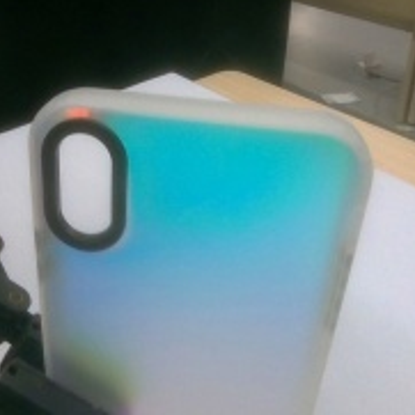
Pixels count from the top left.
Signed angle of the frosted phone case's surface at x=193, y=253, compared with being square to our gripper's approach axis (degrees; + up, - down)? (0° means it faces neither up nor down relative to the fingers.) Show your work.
Normal (right, down, forward): [-0.08, 0.51, -0.85]
Fingers: [-0.07, -0.43, 0.90]
Result: -6
